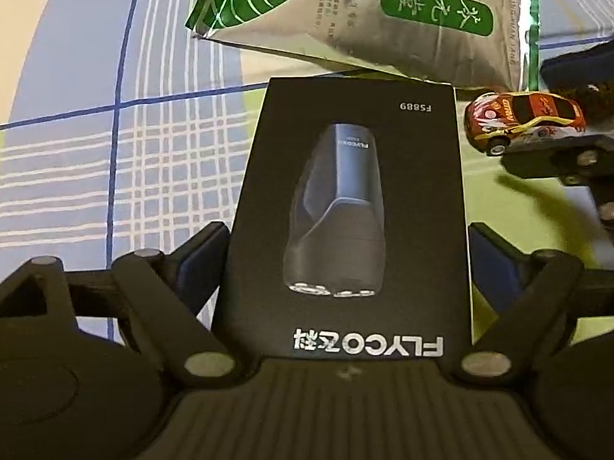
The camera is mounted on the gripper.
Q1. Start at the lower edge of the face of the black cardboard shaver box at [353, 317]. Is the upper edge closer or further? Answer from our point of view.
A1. further

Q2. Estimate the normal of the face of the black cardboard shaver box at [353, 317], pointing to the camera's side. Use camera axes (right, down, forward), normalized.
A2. x=-0.08, y=-0.37, z=-0.93

